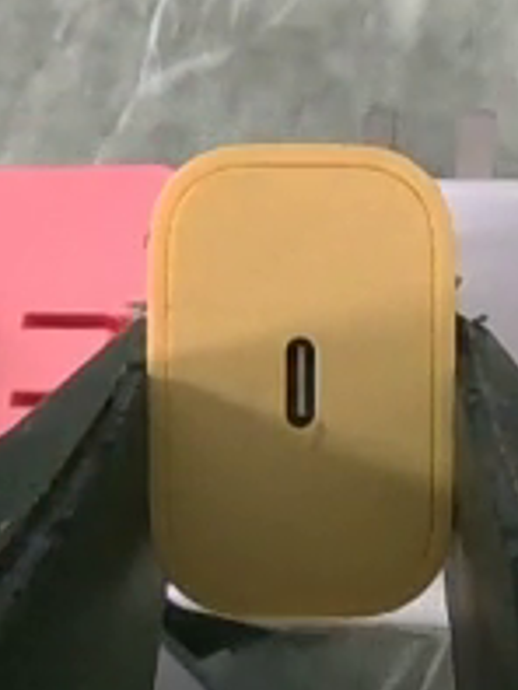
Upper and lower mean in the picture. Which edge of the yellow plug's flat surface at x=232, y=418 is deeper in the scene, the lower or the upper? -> lower
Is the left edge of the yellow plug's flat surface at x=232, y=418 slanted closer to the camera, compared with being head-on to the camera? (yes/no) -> no
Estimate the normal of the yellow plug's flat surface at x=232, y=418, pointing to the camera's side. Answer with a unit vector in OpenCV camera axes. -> [-0.13, 0.22, -0.97]
